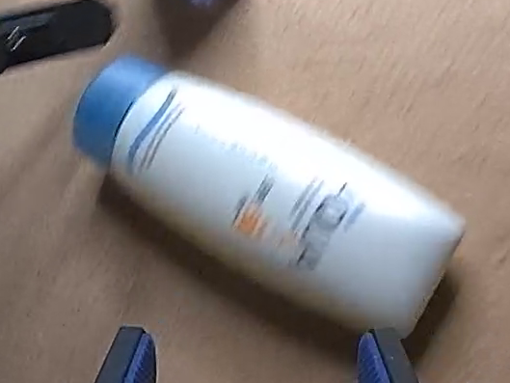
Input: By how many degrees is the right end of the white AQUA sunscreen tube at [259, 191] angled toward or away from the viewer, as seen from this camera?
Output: 32 deg toward the viewer
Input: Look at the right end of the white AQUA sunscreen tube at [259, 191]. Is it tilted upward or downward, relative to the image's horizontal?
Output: Downward
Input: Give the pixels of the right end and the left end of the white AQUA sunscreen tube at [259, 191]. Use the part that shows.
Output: [431, 296] and [86, 86]
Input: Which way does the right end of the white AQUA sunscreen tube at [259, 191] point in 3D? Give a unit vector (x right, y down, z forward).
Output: x=0.75, y=0.46, z=-0.47
